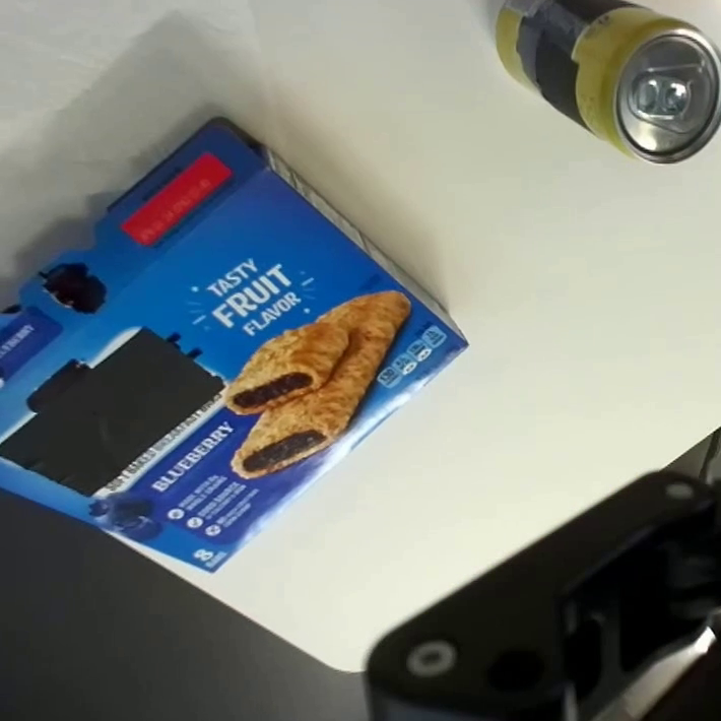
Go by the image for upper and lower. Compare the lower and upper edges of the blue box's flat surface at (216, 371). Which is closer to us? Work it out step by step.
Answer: Normal (right, down, forward): (0.18, 0.48, -0.86)
Result: upper
